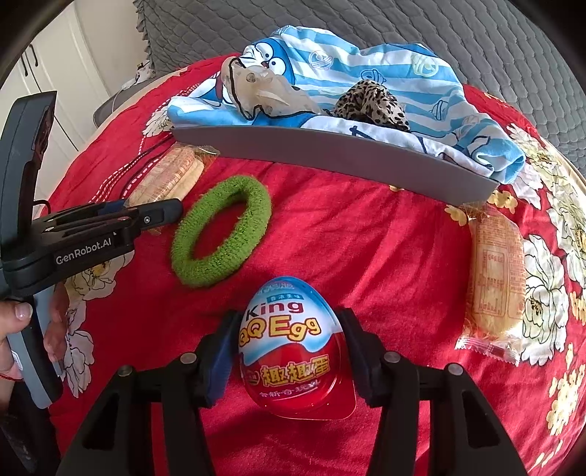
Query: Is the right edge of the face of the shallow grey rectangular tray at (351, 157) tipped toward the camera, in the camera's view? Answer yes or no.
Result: yes
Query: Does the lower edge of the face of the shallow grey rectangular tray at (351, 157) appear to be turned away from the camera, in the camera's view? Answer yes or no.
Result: yes
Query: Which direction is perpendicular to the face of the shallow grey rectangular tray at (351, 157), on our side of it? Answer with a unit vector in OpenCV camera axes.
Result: [-0.36, 0.82, -0.45]
